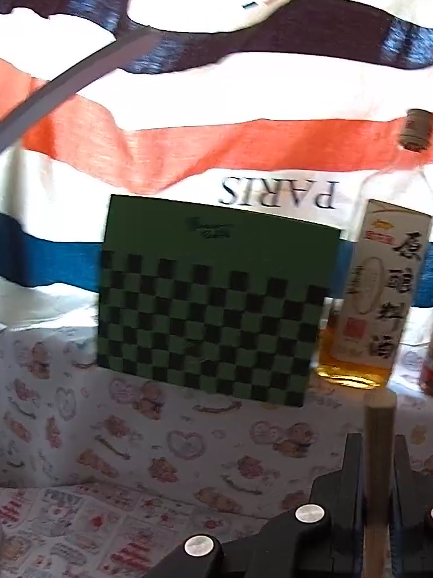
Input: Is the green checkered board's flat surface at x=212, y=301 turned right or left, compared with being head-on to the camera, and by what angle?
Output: 15 degrees left
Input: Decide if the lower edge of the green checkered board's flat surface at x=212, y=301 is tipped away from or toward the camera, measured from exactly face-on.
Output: Away
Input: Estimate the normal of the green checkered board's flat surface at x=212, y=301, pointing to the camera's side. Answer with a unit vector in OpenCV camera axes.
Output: [-0.24, 0.19, -0.95]
